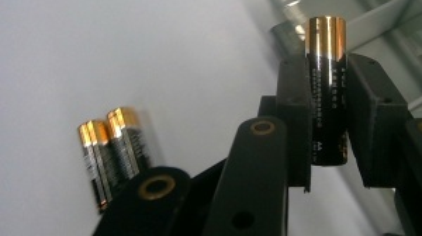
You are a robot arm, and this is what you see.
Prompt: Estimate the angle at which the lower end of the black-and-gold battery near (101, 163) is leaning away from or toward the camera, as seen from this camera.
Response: 16 degrees toward

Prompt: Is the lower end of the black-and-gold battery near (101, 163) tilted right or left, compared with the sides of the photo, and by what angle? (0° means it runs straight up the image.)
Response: 14 degrees right

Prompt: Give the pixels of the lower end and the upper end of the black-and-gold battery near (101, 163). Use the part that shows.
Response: (112, 208) and (90, 120)

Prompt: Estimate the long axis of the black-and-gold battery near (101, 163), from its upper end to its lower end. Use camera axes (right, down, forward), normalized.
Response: (0.36, 0.89, -0.29)

